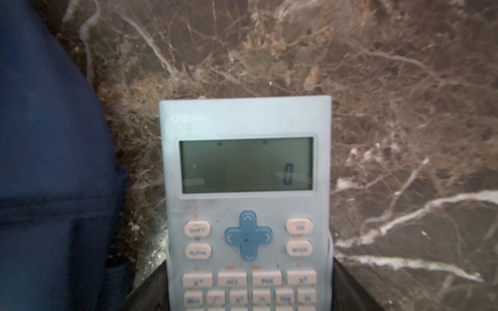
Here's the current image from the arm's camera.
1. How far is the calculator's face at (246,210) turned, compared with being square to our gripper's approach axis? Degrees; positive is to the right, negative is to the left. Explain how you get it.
Normal (right, down, forward): [0.00, 0.04, -1.00]
Fingers: [-0.02, -0.45, 0.89]
Result: -1
